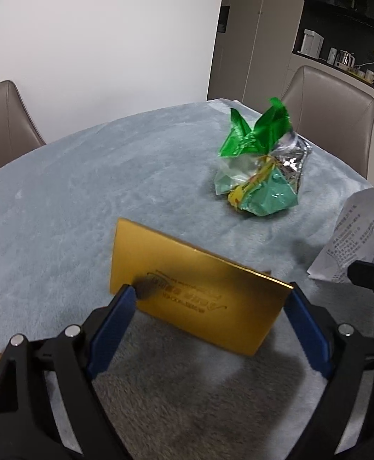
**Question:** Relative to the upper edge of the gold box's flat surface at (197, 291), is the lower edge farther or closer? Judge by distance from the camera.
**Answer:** farther

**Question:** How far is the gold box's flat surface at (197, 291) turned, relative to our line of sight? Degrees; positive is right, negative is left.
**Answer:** -18

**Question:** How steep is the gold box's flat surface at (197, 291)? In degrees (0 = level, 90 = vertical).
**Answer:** 52 deg

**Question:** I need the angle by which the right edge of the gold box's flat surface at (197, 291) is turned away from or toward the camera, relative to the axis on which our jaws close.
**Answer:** toward by 14 deg

